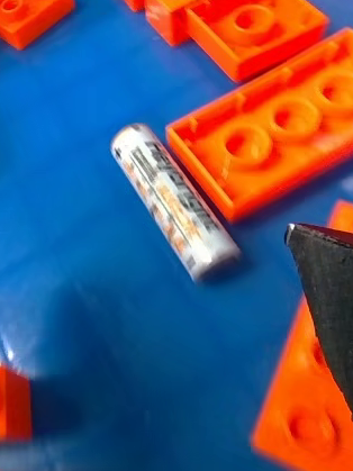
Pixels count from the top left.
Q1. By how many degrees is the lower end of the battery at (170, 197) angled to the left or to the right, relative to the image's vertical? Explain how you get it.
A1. Ends: lower (218, 269); upper (124, 127)
Result: To the right by 34 degrees.

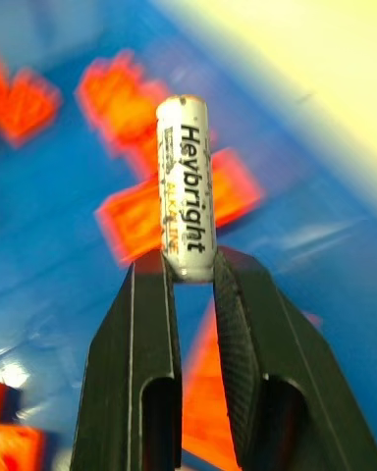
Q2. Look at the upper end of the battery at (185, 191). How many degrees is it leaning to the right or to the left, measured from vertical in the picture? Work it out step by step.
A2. Ends: upper (181, 95); lower (189, 282)
Result: To the left by 2 degrees.

